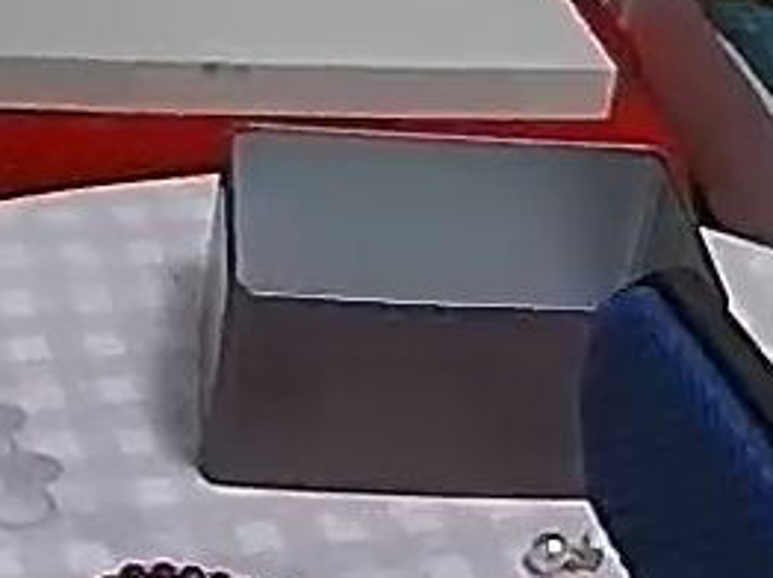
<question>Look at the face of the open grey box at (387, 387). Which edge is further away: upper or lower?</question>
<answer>the lower edge</answer>
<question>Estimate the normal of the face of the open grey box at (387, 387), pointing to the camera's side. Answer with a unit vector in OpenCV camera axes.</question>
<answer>x=0.09, y=0.56, z=-0.82</answer>
